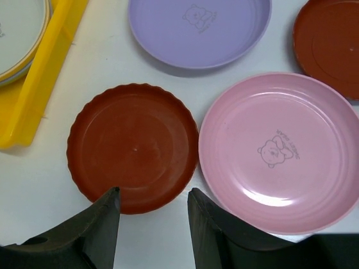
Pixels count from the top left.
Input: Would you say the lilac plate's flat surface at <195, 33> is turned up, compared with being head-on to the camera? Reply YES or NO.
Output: YES
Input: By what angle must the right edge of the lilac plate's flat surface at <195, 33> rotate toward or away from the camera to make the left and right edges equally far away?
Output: turn it 3° toward the camera
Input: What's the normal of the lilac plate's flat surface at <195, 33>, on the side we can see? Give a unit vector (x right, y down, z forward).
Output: [-0.01, -0.30, -0.95]
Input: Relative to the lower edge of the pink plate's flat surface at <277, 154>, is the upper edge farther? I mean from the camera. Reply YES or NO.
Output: YES
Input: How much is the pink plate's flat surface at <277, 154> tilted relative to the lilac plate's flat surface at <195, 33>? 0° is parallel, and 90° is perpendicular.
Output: 0°
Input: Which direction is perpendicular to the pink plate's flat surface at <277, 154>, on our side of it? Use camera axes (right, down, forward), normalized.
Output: [-0.01, -0.30, -0.95]
